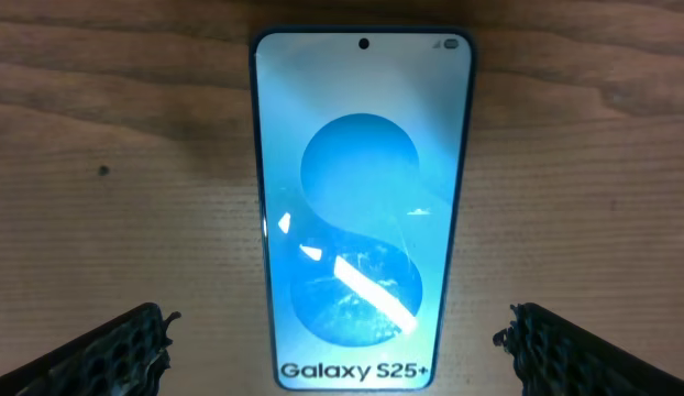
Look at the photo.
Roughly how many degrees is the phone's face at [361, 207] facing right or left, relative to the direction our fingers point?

1° right.

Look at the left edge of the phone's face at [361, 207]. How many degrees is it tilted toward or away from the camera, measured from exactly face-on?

5° toward the camera.

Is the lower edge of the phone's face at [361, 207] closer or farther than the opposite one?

Farther.

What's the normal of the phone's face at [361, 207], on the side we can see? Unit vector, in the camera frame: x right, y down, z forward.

[0.03, 0.37, -0.93]

